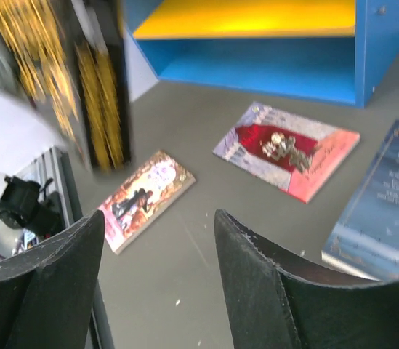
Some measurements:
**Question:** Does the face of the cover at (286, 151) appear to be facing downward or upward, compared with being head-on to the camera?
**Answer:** up

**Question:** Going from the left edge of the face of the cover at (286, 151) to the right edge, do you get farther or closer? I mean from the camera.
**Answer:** closer

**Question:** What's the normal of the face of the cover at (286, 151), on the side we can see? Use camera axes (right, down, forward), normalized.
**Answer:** [-0.40, -0.52, -0.75]

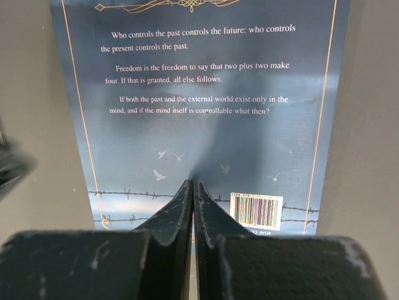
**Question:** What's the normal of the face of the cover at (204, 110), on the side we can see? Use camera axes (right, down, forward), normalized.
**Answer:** [-0.14, 0.32, -0.94]

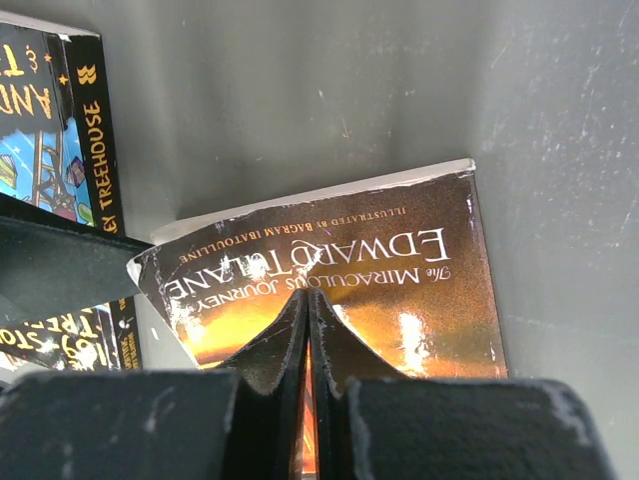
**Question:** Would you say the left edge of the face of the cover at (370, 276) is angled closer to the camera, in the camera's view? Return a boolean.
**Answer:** false

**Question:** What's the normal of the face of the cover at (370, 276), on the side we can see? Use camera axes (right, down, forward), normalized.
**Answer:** [-0.27, 0.41, -0.87]

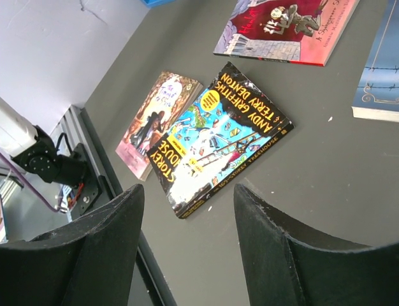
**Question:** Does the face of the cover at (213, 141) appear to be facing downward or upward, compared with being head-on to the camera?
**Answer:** up

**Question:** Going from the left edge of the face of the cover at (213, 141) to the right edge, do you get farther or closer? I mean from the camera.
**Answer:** closer

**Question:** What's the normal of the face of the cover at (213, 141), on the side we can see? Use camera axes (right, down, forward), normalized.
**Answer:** [-0.54, -0.23, -0.81]

